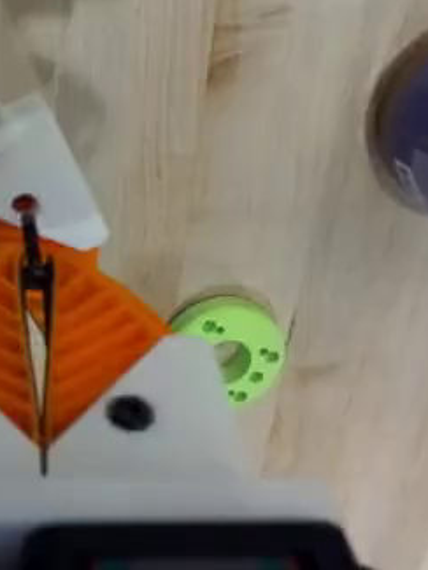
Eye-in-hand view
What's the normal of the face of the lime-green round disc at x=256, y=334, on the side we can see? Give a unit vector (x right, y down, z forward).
(0.35, 0.45, -0.82)
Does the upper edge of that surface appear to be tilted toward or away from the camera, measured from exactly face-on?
Toward
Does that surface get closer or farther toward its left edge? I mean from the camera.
Closer
